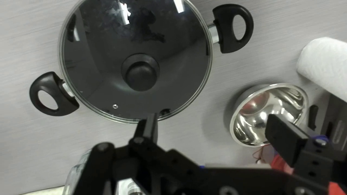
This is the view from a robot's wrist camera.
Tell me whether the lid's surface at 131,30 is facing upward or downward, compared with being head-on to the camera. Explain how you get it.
Normal (right, down, forward): x=0.10, y=0.55, z=-0.83
Result: down
